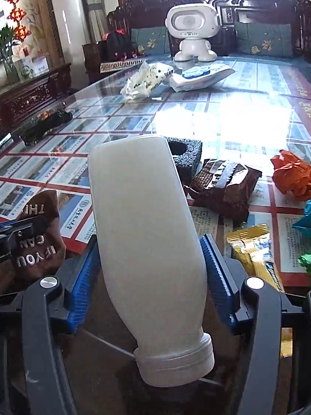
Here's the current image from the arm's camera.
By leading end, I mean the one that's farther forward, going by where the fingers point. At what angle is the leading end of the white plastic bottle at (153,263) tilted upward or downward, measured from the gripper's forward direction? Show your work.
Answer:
Ends: upper (125,138); lower (183,385)
Axis, lower to upper (right, down, forward): (-0.23, -0.95, 0.20)
Fingers: (-0.03, -0.36, 0.93)
Result: 57° up
